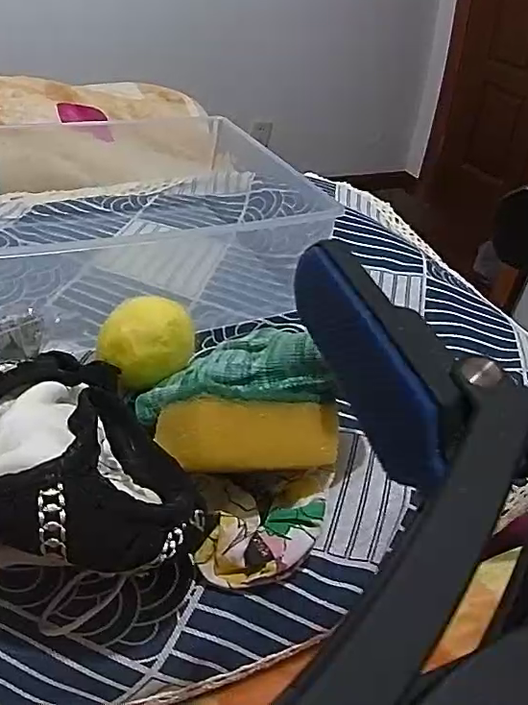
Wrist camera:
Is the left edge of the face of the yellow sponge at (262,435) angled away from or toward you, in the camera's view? Toward me.
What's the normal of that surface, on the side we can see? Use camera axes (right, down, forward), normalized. x=0.48, y=-0.17, z=-0.86
